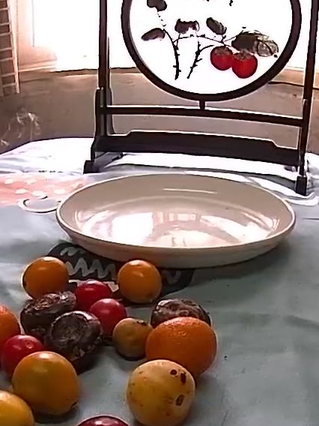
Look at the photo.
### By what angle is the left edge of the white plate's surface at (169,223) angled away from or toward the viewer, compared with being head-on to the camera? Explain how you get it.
Normal (right, down, forward): x=0.01, y=-0.93, z=-0.36
Result: 3 degrees toward the viewer.

